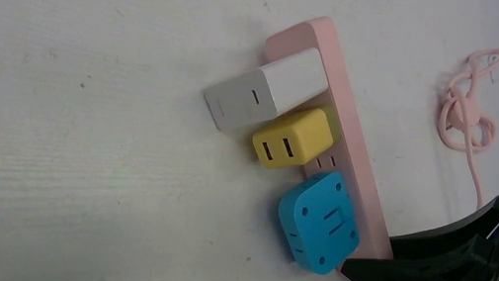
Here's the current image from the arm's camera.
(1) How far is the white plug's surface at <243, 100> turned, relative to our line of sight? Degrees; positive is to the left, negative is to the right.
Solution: 44
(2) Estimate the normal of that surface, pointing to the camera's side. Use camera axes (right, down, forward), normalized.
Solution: [-0.67, 0.32, -0.67]
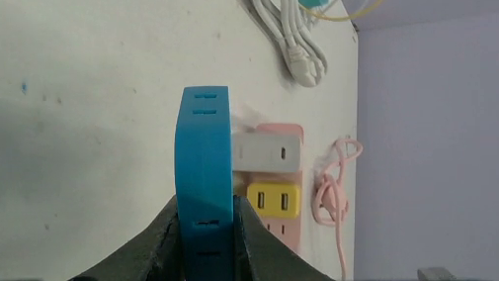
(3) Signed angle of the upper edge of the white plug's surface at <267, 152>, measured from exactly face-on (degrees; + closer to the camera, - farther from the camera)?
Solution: 2
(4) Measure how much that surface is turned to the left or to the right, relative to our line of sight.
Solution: Left by 4°.
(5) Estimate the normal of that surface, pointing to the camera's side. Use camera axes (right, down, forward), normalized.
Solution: [-0.11, 0.01, -0.99]
